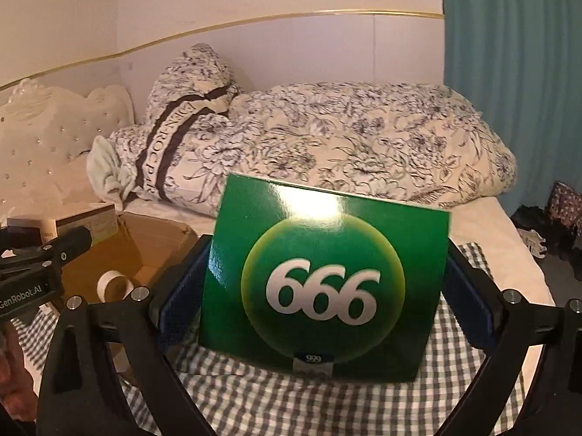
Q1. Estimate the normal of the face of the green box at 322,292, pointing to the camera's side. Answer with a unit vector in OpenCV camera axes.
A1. x=-0.15, y=-0.10, z=-0.98

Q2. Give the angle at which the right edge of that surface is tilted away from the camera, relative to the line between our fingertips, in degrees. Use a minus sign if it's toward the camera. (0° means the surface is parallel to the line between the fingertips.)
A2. -1

